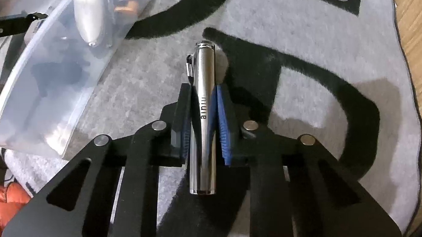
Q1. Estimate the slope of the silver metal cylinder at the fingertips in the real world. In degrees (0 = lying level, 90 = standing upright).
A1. 2°

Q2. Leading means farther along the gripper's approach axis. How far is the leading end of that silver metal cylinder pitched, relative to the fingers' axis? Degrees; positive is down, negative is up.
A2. -42

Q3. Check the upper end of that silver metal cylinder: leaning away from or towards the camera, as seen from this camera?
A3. away

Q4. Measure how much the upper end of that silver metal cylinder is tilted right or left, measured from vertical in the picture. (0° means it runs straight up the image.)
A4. 0°

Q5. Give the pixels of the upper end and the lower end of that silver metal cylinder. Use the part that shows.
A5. (203, 40) and (202, 194)

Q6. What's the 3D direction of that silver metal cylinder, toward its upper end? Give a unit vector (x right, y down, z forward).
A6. (-0.01, -0.98, 0.18)

